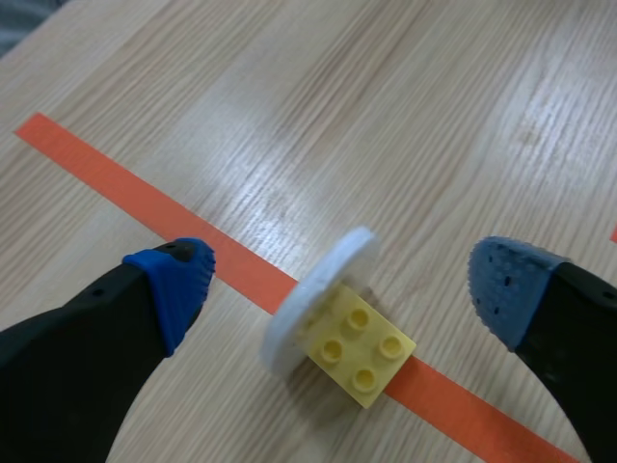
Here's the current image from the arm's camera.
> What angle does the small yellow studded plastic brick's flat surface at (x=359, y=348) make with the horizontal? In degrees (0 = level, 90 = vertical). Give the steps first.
Normal (right, down, forward): [-0.09, -0.31, -0.95]
Up: [-0.12, -0.37, -0.92]
Result: 4 degrees
